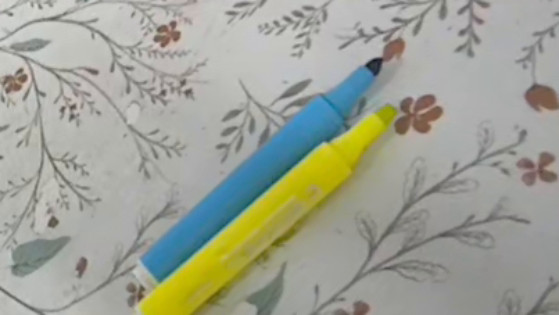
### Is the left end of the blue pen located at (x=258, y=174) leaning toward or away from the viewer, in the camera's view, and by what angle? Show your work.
Ends: left (x=140, y=276); right (x=385, y=64)
Axis, right to left (right, down, forward): x=-0.75, y=0.65, z=-0.11
Result: 5° toward

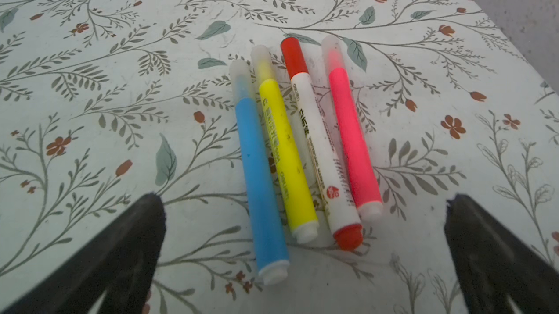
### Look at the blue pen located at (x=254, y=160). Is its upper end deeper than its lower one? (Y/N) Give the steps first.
Ends: upper (x=236, y=59); lower (x=276, y=283)
Axis, lower to upper (right, down, forward): x=-0.24, y=-0.84, z=0.48
Result: Y

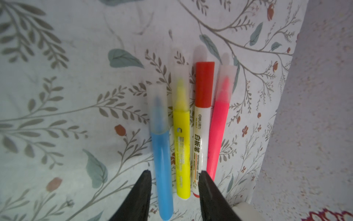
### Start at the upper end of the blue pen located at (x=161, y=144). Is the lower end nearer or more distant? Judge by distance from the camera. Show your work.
Ends: lower (x=167, y=220); upper (x=156, y=84)
Axis, upper to lower (right, down, forward): x=0.05, y=0.96, z=0.29
Result: more distant

